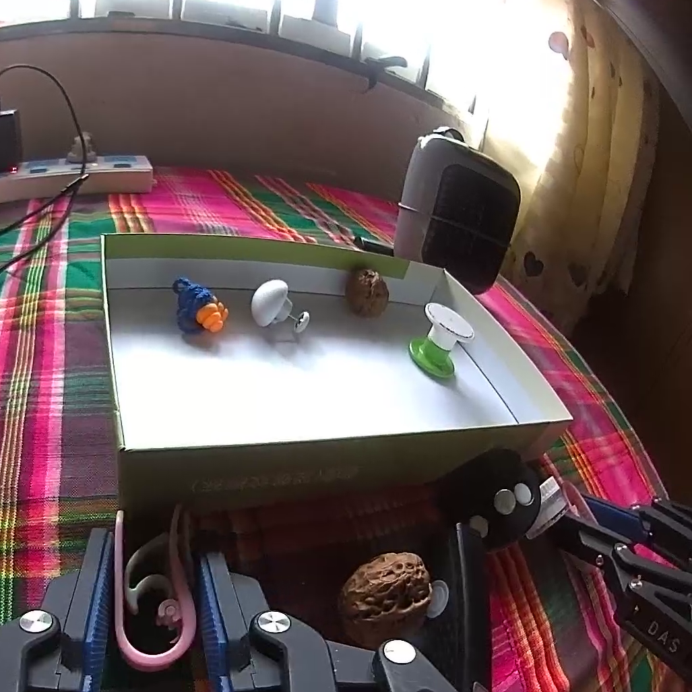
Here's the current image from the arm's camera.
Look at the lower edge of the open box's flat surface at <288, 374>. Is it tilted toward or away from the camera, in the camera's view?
toward

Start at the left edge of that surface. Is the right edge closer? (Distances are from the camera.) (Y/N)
N

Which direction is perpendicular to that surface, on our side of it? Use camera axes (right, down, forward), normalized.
[0.37, -0.77, -0.52]

